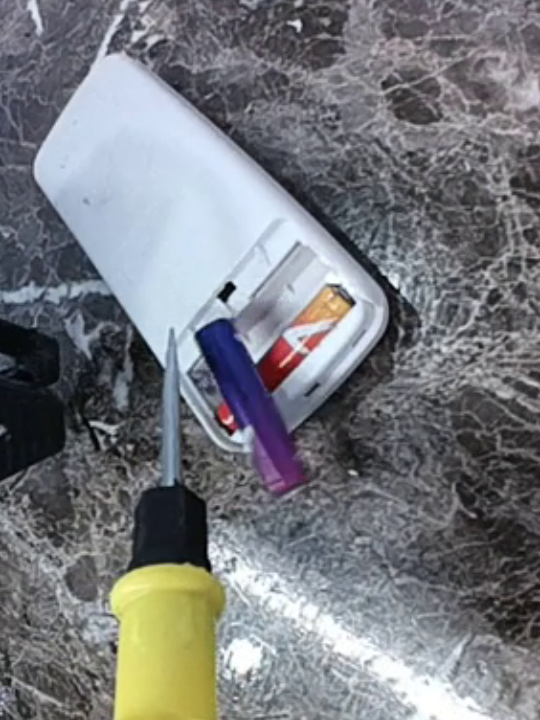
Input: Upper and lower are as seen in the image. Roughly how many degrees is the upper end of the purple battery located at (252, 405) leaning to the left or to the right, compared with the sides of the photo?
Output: 27 degrees left.
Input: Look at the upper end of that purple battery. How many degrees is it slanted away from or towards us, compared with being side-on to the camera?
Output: 4 degrees away.
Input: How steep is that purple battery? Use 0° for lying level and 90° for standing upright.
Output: 16 degrees.
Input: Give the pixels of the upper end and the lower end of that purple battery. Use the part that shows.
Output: (209, 323) and (293, 488)
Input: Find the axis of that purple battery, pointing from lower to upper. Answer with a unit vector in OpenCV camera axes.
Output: [-0.46, -0.88, 0.12]
